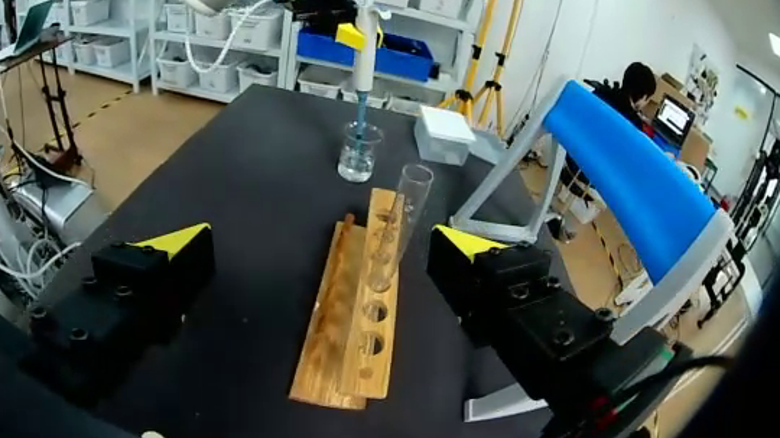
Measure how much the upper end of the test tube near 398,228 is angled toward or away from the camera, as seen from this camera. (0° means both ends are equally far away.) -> toward by 48°
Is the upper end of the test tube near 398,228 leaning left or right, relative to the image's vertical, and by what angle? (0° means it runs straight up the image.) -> right by 21°
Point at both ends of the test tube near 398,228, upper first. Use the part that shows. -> 421,165 and 373,290
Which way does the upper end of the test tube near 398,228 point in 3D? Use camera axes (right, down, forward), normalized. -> [0.22, -0.69, -0.69]
